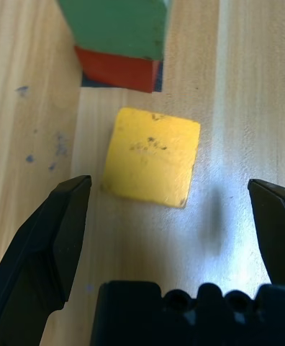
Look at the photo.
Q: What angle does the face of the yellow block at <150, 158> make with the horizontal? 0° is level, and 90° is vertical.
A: 4 deg
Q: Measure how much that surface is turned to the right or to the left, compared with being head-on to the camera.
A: 4 deg to the left
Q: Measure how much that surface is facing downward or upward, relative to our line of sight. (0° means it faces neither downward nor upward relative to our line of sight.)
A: 8 deg upward
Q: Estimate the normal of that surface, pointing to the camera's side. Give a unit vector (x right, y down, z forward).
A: [-0.09, -0.09, -0.99]
